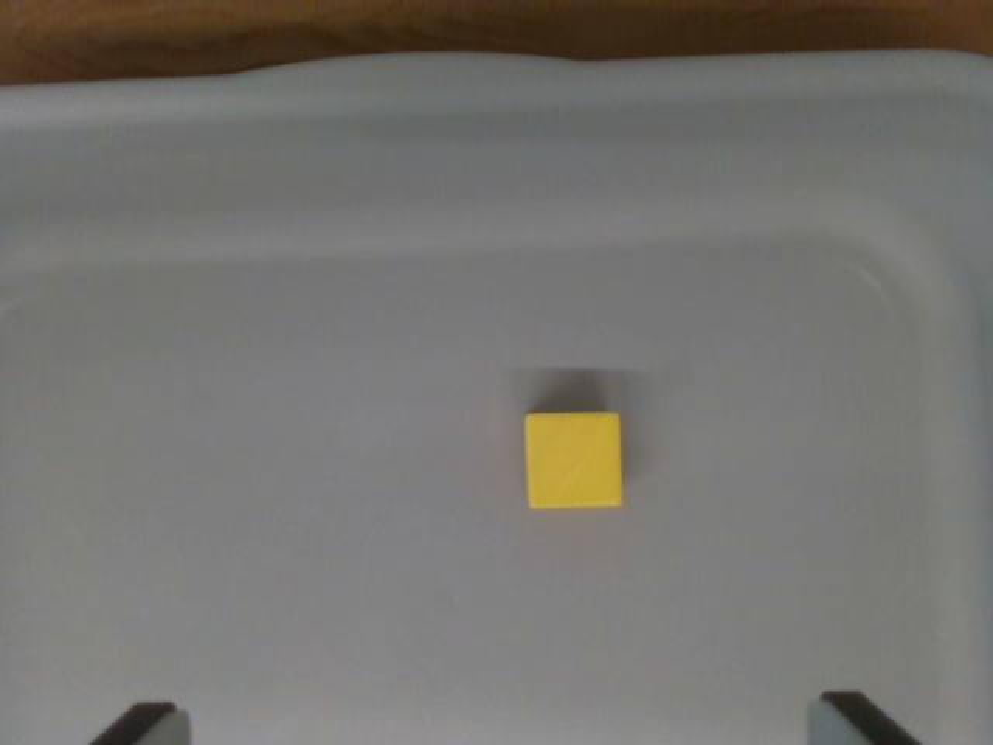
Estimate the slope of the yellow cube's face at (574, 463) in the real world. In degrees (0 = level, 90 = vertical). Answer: 5 degrees.
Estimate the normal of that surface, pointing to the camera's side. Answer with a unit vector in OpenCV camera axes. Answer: [-0.02, -0.14, -0.99]
